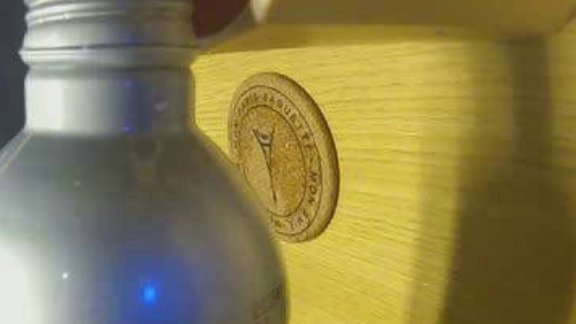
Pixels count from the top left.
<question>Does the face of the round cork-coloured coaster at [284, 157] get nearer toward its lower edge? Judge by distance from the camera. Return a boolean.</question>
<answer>False</answer>
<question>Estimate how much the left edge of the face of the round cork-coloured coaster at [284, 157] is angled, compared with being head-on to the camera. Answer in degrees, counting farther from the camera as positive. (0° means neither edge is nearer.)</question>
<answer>53</answer>
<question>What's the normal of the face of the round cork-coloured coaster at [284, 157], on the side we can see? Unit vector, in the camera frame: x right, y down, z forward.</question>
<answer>(-0.79, 0.18, -0.59)</answer>
